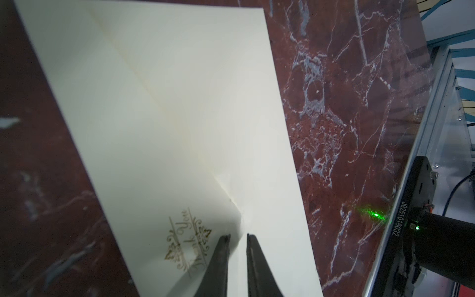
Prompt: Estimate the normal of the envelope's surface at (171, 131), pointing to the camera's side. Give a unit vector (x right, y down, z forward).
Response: [0.48, 0.02, -0.88]

